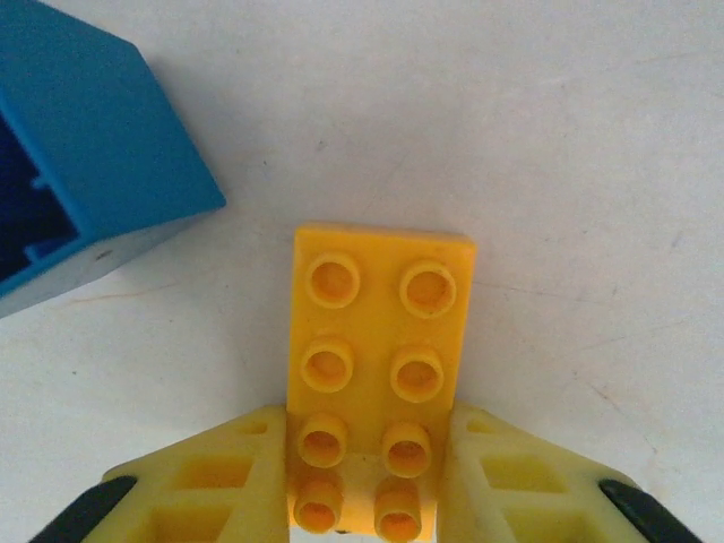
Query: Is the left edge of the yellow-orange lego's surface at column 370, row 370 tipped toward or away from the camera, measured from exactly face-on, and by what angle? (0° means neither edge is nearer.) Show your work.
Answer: Normal (right, down, forward): (-0.06, 0.25, -0.97)
Result: 3 degrees away from the camera.
